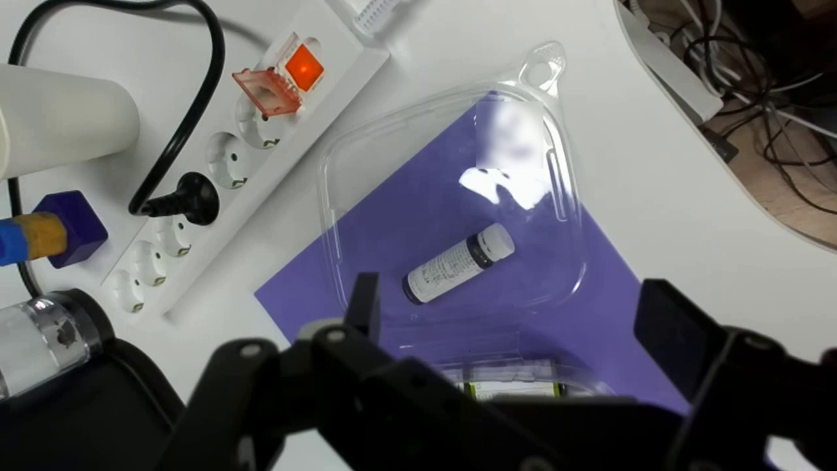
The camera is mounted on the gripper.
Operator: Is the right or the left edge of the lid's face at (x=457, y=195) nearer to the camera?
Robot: right
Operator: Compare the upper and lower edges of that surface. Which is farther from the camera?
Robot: lower
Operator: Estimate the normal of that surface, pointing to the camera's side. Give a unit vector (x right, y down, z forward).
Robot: x=-0.36, y=0.25, z=-0.90
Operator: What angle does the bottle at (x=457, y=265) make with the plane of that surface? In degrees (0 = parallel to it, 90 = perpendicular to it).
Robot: 2°
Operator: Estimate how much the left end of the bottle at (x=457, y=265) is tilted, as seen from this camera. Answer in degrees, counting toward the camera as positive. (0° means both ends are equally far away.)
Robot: -22
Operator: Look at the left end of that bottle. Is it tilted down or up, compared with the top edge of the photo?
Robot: down
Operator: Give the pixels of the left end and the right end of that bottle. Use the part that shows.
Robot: (x=406, y=296) and (x=508, y=233)
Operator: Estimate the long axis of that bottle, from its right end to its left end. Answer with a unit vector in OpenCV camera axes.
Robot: x=-0.76, y=0.51, z=0.40
